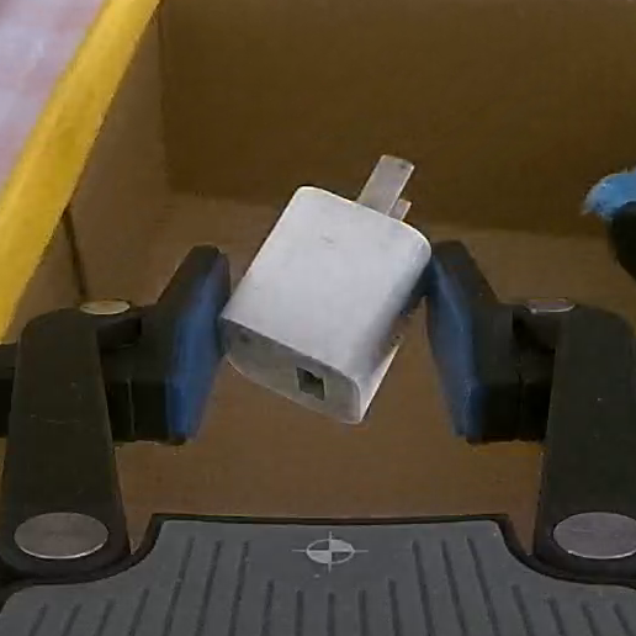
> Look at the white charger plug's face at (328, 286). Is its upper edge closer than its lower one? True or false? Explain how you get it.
Normal (right, down, forward): (-0.06, -0.39, -0.92)
Result: false
